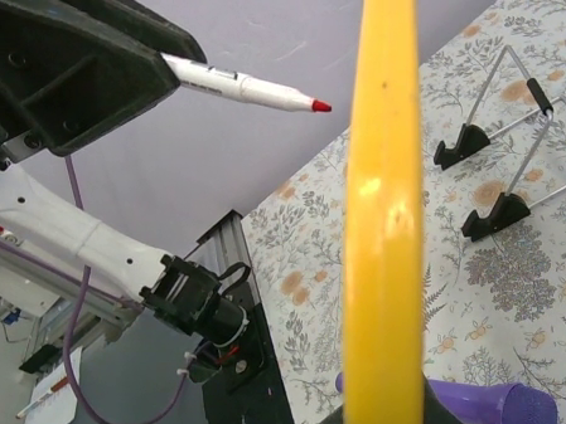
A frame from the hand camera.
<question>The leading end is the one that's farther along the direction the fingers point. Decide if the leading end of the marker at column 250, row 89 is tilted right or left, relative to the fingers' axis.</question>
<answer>left</answer>
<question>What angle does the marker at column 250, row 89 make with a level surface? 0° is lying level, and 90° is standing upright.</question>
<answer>26°</answer>
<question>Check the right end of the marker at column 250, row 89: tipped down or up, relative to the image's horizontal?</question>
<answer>down</answer>
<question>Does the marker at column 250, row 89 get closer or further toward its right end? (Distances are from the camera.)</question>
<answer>closer</answer>
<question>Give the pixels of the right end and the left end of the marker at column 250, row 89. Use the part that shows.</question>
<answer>column 330, row 110 and column 160, row 66</answer>
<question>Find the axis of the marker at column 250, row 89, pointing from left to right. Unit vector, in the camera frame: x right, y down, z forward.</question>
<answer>(0.80, 0.26, -0.53)</answer>
